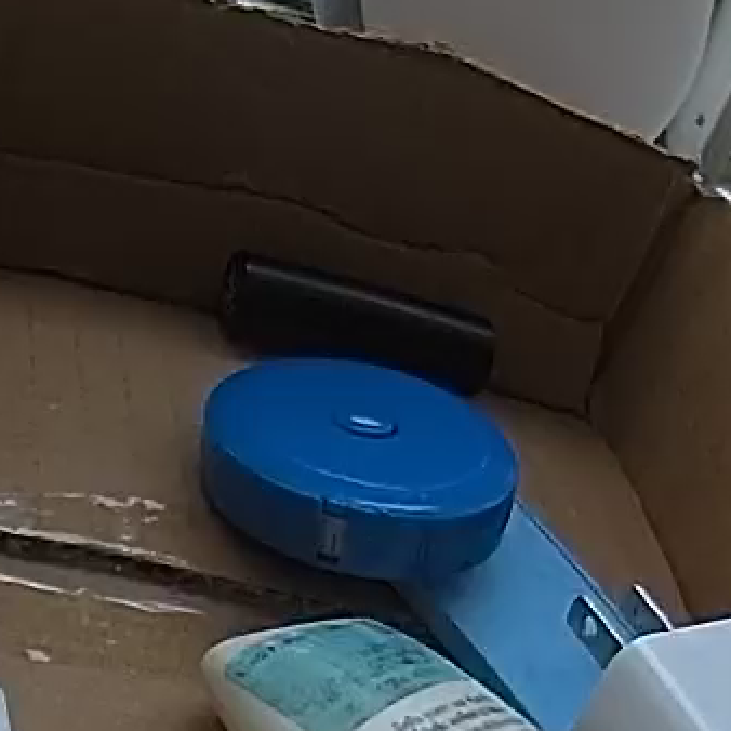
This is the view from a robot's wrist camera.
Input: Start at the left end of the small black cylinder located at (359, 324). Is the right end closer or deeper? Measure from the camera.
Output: Deeper
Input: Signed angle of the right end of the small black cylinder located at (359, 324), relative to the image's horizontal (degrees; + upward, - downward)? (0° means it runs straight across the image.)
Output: -12
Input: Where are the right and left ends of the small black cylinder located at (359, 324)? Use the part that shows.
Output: (497, 355) and (220, 298)
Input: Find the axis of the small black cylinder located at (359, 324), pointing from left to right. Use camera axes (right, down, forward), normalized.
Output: (0.92, 0.15, 0.35)
